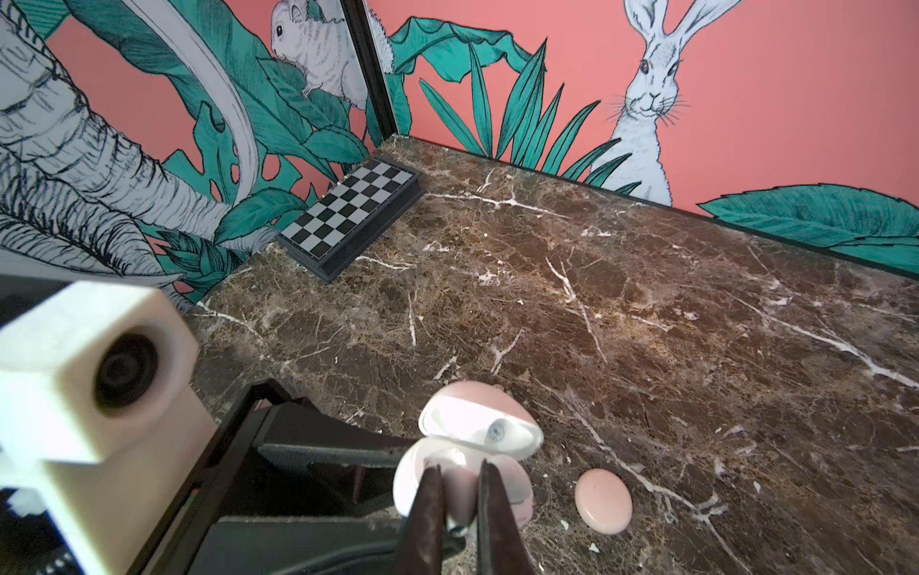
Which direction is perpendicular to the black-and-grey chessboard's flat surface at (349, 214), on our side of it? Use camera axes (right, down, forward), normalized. x=-0.12, y=-0.60, z=-0.79
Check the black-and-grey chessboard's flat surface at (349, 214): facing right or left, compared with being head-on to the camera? Left.
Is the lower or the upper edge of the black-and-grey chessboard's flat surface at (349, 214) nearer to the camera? Lower.
